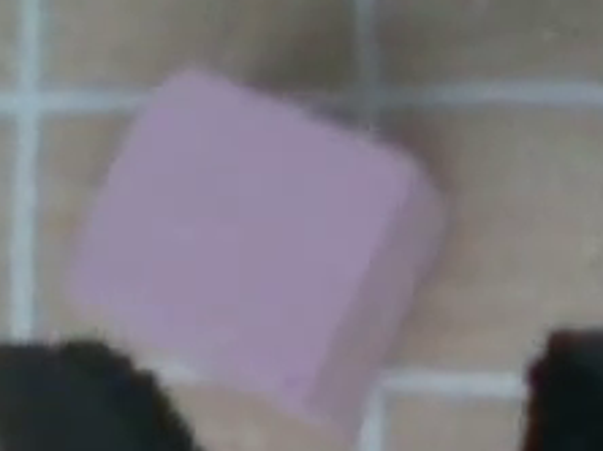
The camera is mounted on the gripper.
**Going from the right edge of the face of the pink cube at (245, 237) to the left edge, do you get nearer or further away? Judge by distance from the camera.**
Further away

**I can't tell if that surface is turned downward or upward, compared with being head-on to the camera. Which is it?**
Up

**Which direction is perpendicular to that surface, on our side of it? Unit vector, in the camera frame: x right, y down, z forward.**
(-0.18, -0.20, -0.96)

